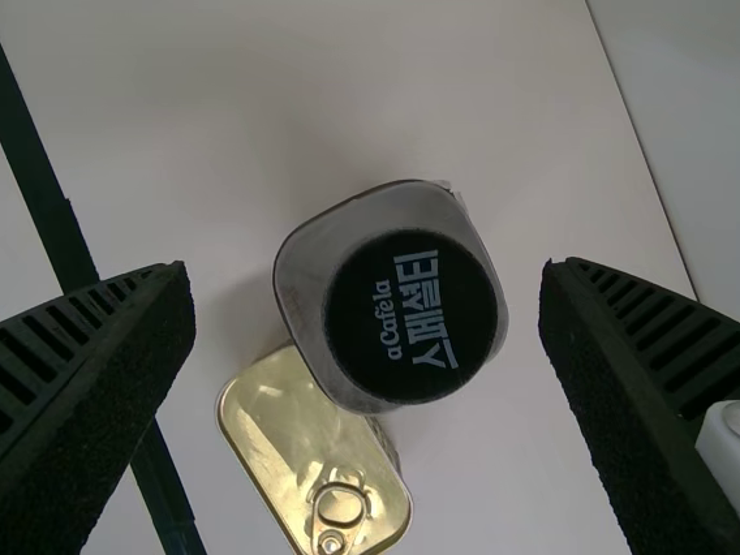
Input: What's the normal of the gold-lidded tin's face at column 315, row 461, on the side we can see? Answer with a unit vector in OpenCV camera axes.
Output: x=0.00, y=0.09, z=-1.00
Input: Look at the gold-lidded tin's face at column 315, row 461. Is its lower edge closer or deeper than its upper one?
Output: deeper
